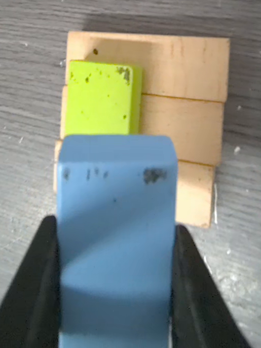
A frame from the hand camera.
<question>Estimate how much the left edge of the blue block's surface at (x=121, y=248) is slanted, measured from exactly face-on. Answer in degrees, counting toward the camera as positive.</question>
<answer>-6</answer>
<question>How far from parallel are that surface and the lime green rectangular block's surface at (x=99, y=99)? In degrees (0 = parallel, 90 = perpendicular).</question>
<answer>16°</answer>
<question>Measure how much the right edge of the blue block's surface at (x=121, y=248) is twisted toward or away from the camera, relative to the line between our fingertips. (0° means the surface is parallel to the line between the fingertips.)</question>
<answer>5° toward</answer>
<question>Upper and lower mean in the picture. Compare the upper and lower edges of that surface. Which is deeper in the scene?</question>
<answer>Lower</answer>
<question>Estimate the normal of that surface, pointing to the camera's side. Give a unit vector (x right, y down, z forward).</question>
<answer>x=-0.07, y=0.37, z=-0.93</answer>
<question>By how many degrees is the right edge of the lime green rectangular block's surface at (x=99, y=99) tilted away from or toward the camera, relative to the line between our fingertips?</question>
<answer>20° toward</answer>
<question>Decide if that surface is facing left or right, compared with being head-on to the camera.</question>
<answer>Left</answer>
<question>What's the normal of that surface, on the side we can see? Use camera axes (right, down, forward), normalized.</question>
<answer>x=-0.33, y=0.30, z=-0.90</answer>
